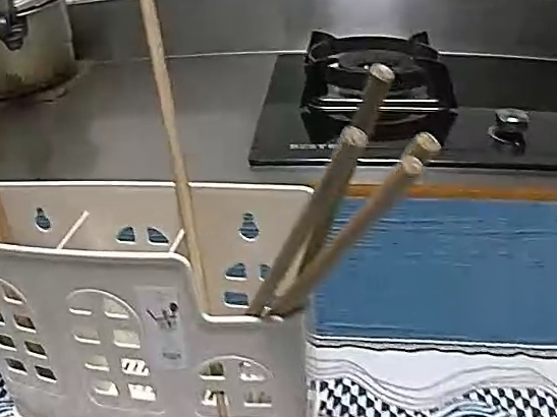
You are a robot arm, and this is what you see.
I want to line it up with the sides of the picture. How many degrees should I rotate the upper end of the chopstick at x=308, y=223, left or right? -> Turn it 32° left.
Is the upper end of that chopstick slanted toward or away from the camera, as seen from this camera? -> Toward the camera.
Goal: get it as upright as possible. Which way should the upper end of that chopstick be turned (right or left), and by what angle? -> Turn it 23° left.
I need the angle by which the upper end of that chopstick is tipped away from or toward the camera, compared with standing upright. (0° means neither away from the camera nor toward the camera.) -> 20° toward the camera.
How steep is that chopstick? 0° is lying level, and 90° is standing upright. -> 61°.
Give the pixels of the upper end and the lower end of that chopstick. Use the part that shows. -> x=364, y=131 and x=252, y=315
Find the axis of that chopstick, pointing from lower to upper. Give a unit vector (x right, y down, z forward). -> [0.32, -0.59, -0.74]
